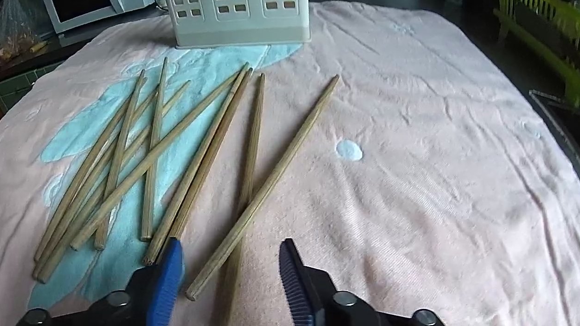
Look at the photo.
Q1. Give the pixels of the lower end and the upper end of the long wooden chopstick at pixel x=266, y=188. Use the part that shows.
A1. x=188, y=299 and x=338, y=75

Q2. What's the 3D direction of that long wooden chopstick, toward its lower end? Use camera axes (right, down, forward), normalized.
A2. (-0.42, 0.65, -0.64)

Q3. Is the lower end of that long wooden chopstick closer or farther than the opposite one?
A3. closer

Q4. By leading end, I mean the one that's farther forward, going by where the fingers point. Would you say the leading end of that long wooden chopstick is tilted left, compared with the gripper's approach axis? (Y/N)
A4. N

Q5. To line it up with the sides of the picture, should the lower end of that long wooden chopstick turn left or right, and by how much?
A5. turn it 34 degrees right

